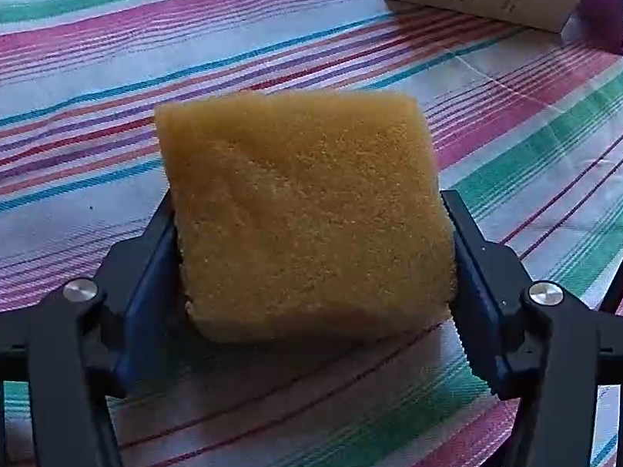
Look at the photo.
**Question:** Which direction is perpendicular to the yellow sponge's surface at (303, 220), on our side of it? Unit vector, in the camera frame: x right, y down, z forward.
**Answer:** [0.07, -0.25, -0.96]

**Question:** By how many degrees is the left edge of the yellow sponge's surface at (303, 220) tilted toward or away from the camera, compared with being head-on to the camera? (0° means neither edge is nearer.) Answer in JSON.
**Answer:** {"direction": "toward", "degrees": 3}

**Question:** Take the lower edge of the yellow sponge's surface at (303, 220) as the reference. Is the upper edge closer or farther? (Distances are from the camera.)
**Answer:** farther

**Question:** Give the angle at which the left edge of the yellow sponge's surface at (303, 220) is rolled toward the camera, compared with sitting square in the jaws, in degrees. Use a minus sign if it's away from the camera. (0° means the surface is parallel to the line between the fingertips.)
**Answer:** 3

